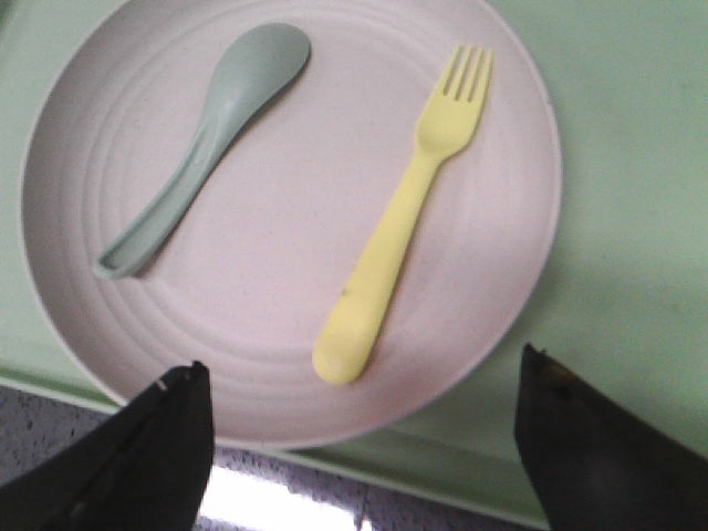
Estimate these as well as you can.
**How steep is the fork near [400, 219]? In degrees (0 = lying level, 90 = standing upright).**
1 deg

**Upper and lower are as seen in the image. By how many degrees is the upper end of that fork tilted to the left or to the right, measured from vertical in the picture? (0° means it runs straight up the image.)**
to the right by 24 deg

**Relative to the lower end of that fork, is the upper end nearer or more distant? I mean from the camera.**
more distant

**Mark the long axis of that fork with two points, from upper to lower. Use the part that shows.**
[479, 46] and [327, 381]

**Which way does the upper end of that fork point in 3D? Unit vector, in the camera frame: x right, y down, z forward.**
(0.41, -0.88, 0.23)

